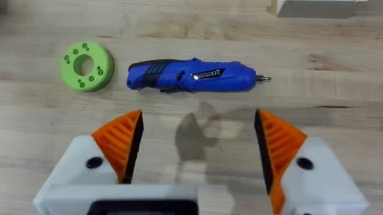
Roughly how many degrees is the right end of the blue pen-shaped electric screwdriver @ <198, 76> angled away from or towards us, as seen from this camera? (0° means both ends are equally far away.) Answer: Towards by 9 degrees
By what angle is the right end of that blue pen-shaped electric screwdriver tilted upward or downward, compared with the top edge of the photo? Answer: Down by 3 degrees
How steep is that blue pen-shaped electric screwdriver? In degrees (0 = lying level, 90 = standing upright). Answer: 2 degrees
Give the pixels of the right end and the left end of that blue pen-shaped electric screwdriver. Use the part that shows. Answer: <270, 80> and <127, 73>
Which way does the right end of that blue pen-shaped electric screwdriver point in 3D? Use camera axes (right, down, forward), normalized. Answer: (0.99, 0.07, -0.16)
